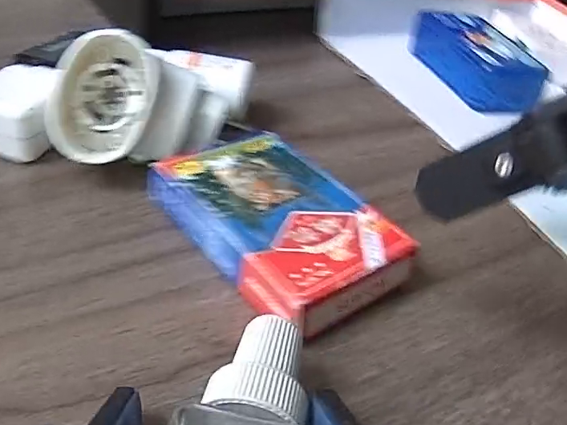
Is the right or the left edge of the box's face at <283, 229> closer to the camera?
The left edge
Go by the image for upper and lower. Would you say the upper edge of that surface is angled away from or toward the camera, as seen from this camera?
Away from the camera
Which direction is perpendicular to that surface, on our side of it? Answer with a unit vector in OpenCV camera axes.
(0.15, -0.79, -0.60)
